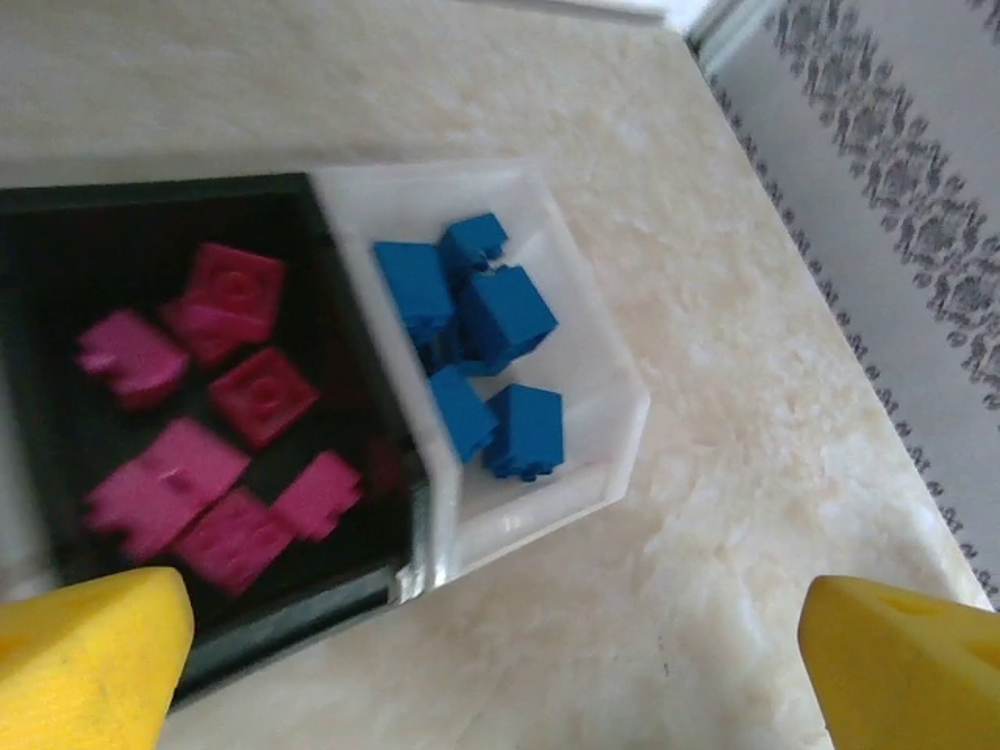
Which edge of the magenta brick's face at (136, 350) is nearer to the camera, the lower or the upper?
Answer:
Lower.
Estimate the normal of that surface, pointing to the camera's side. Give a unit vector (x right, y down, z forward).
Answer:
[0.46, -0.35, -0.82]
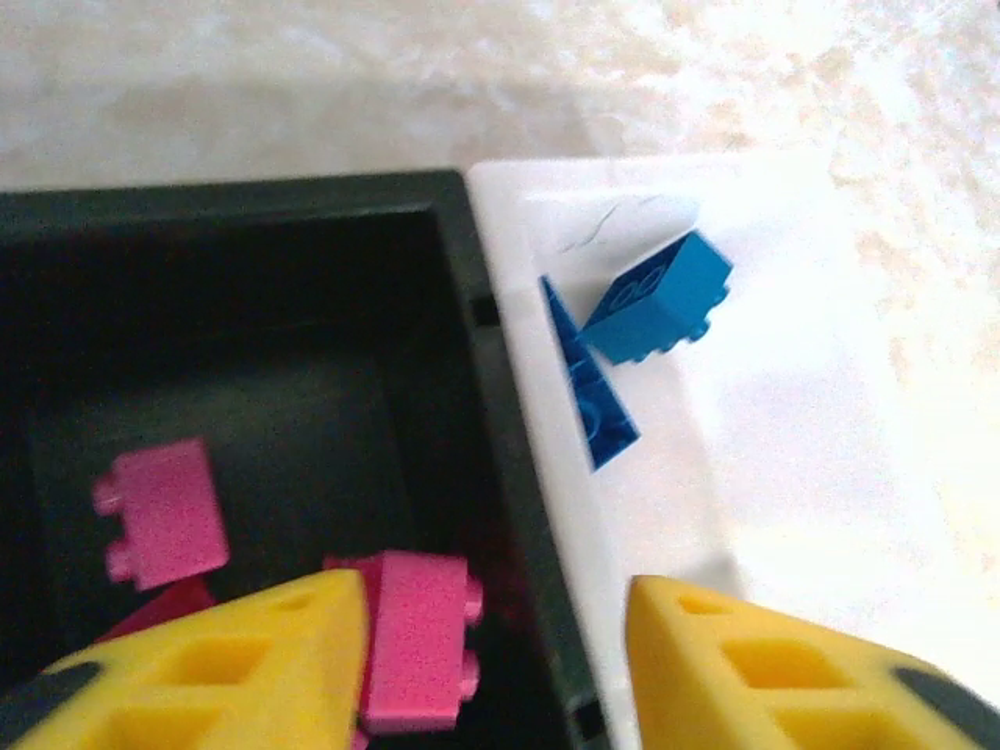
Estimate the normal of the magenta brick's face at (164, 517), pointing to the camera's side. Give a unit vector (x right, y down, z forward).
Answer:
[0.40, -0.20, -0.90]
